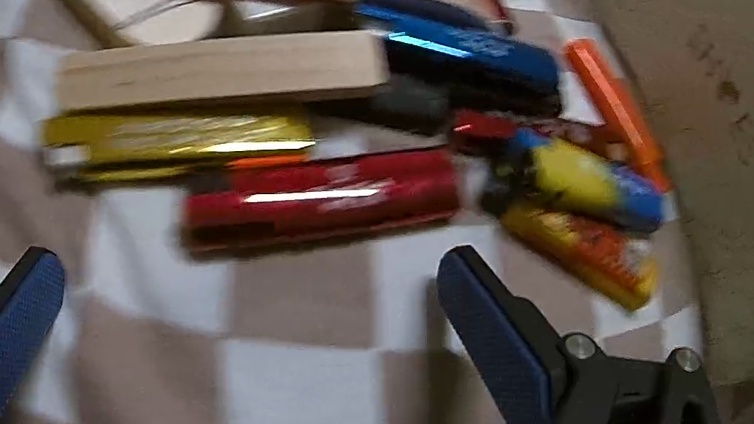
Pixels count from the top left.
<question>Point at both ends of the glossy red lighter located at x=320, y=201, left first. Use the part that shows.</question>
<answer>x=184, y=221 and x=455, y=175</answer>
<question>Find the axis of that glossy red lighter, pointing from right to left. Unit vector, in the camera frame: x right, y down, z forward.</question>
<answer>[-0.91, 0.17, -0.37]</answer>
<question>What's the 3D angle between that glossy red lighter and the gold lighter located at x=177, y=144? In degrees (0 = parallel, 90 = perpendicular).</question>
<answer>4°</answer>
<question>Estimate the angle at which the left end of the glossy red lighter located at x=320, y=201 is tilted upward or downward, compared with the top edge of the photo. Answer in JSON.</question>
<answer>{"direction": "down", "degrees": 10}</answer>
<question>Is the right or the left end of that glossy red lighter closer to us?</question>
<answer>the left end</answer>
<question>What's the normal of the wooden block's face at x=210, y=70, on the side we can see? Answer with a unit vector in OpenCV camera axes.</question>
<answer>[0.27, -0.11, -0.96]</answer>
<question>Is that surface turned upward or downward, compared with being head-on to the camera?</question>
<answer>up</answer>
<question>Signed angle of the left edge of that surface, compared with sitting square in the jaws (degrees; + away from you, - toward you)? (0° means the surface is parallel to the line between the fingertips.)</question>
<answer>2</answer>
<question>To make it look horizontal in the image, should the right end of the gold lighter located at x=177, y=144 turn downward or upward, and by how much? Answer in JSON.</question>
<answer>{"turn": "down", "degrees": 4}</answer>
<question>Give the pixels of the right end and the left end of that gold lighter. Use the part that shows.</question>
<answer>x=313, y=133 and x=42, y=153</answer>
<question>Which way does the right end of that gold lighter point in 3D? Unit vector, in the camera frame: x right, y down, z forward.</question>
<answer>[0.93, -0.11, 0.34]</answer>
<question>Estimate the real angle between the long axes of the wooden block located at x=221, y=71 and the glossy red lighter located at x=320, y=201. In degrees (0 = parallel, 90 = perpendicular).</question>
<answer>7°</answer>
